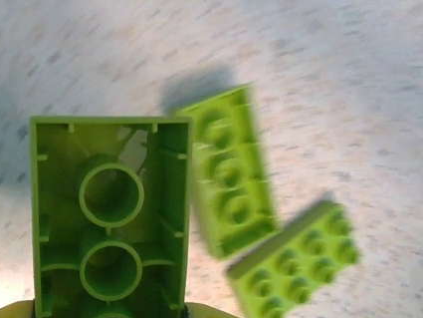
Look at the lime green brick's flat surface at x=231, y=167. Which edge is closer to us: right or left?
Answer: left
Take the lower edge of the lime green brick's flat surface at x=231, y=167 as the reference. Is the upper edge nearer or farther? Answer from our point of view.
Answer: nearer
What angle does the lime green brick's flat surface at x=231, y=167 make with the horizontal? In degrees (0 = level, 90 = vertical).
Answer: 2°
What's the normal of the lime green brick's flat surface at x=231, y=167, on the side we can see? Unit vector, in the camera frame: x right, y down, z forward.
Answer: (0.57, 0.11, -0.82)
